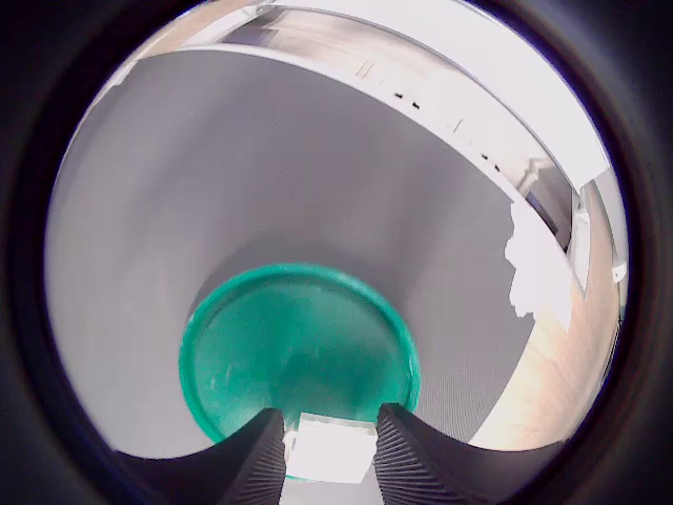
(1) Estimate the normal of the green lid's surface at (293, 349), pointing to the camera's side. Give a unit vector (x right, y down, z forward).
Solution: x=0.14, y=-0.09, z=-0.99
